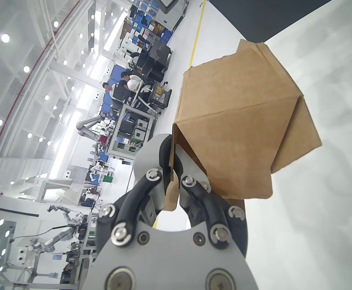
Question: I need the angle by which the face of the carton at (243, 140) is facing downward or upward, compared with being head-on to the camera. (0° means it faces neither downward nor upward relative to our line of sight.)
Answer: down by 16 deg

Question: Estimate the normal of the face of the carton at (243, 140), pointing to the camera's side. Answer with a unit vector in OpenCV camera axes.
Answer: (-0.26, 0.30, -0.92)

